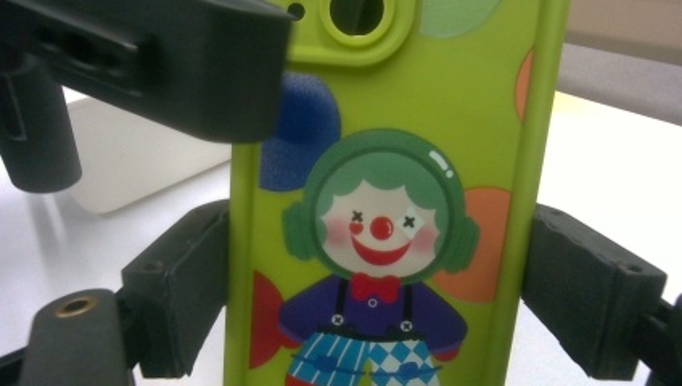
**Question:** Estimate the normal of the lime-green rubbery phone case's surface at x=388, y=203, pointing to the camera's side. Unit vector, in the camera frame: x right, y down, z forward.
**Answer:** x=-0.02, y=0.19, z=-0.98

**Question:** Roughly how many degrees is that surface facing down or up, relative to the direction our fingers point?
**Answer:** 7 degrees up

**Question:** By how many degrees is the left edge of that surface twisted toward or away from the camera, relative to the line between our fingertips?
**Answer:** 2 degrees away from the camera

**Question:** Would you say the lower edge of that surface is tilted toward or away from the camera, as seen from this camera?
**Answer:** away from the camera

